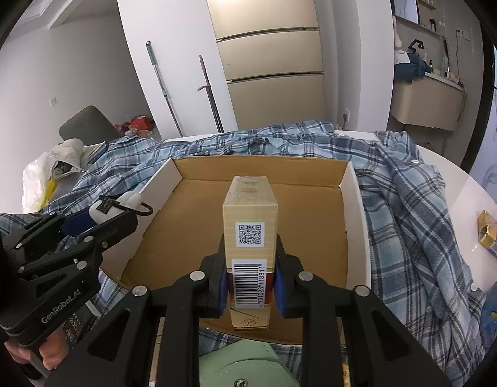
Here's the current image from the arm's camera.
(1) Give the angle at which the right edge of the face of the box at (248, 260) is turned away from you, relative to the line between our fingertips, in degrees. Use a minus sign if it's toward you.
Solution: 0
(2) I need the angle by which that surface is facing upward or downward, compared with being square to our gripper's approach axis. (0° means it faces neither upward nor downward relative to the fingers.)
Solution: 0 degrees
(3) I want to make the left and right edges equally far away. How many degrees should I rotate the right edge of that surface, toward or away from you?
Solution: 0 degrees
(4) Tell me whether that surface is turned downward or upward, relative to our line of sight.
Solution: down
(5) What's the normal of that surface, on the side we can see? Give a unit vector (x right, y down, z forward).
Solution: (0.00, 0.28, -0.96)
